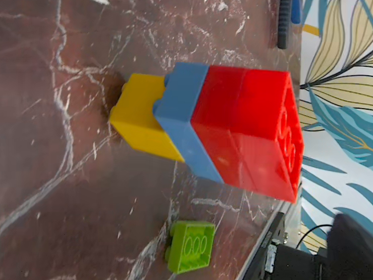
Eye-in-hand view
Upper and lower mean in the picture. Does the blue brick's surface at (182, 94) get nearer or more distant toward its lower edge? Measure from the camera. Nearer
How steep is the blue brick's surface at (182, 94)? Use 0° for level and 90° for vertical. 88 degrees
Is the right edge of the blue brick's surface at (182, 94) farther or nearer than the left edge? Nearer
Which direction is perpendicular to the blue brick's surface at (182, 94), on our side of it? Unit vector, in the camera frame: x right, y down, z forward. (-0.36, -0.42, -0.83)
